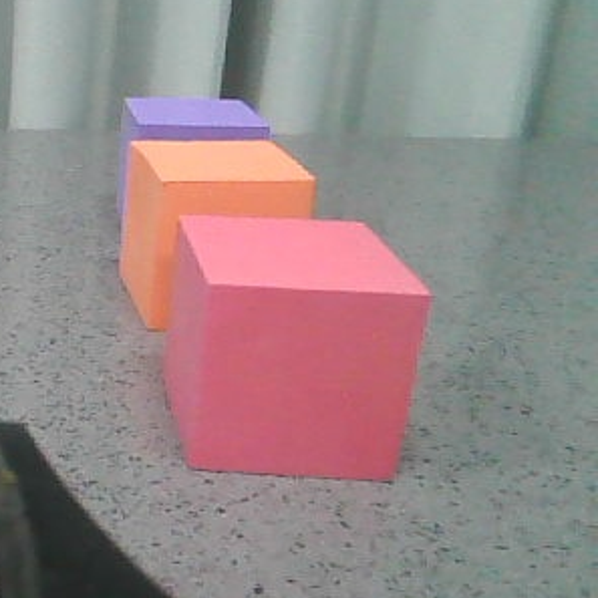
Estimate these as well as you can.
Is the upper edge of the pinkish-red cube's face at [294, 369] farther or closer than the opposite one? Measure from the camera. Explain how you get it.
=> Normal (right, down, forward): [0.22, 0.39, -0.90]
Result: Closer.
